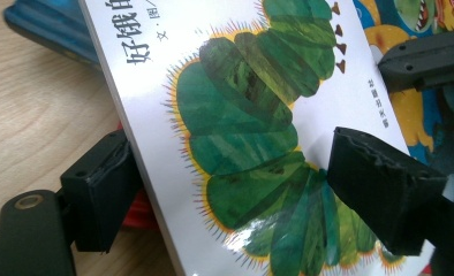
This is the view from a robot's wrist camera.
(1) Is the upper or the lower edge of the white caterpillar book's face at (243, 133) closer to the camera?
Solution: Lower.
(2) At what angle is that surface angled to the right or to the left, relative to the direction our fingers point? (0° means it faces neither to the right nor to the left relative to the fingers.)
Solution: Right by 25 degrees.
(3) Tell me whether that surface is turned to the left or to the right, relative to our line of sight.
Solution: Right.
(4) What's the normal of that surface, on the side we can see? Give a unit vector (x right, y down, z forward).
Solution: (0.46, -0.12, -0.88)
